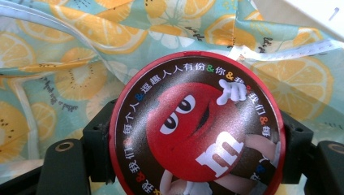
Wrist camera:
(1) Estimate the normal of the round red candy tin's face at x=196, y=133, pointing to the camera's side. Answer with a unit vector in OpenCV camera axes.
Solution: [-0.04, -0.10, -0.99]
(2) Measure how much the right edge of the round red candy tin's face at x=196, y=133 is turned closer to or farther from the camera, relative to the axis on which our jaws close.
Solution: Closer to the camera by 2 degrees
